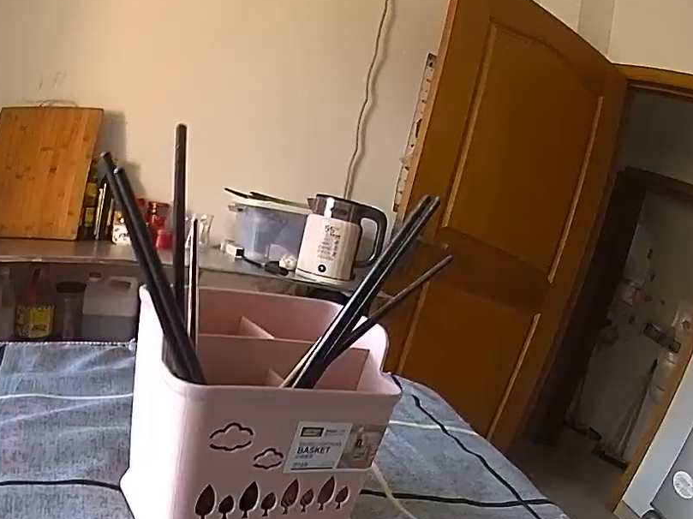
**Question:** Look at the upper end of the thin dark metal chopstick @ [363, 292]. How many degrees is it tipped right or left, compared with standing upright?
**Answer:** right by 20°

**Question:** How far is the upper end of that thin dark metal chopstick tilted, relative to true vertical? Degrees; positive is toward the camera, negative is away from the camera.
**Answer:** -7

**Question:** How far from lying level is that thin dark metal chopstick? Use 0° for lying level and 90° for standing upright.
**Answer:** 69°

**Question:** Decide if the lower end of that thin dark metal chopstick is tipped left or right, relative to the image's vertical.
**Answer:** left

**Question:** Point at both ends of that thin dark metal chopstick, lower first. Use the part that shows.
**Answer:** [291, 390] and [436, 197]

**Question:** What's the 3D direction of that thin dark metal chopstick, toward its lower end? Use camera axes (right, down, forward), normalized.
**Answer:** [-0.58, 0.82, -0.02]

